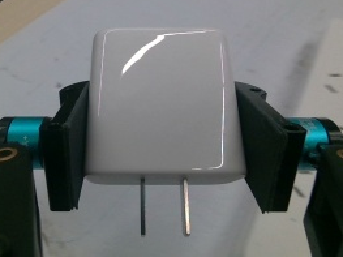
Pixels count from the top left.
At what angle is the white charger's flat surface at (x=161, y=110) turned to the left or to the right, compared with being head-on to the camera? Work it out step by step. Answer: Normal (right, down, forward): x=0.09, y=-0.27, z=-0.96
Result: to the right by 4°
